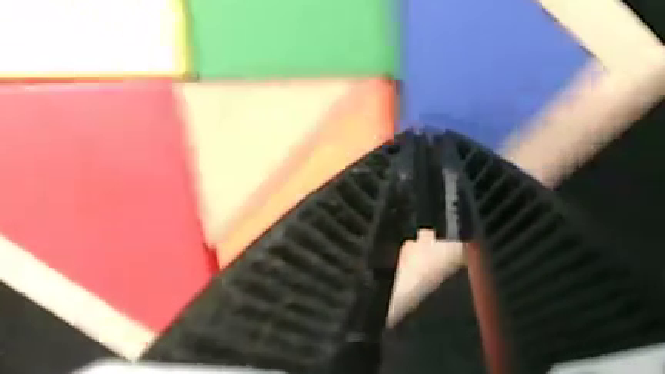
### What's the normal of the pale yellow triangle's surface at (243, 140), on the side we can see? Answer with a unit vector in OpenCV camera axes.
(-0.17, 0.50, -0.85)

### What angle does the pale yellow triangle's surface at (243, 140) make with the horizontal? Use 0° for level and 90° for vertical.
1°.

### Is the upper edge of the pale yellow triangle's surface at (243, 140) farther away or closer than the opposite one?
Closer.

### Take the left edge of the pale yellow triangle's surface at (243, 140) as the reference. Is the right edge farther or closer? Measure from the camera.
Closer.

